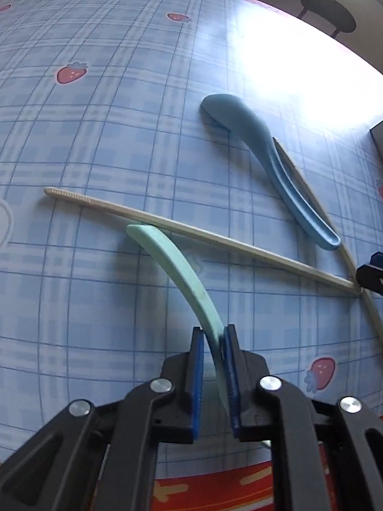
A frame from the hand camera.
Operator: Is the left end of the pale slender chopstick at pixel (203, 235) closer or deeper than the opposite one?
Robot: Closer.
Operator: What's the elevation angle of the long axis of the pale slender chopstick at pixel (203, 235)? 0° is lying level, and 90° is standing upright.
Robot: 0 degrees.
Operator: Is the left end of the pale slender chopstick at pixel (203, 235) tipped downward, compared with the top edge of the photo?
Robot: No.
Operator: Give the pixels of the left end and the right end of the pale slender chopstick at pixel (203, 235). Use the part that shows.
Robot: (44, 189) and (360, 290)
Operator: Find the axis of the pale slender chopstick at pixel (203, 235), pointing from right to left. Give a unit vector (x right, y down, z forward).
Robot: (-0.94, -0.28, -0.20)
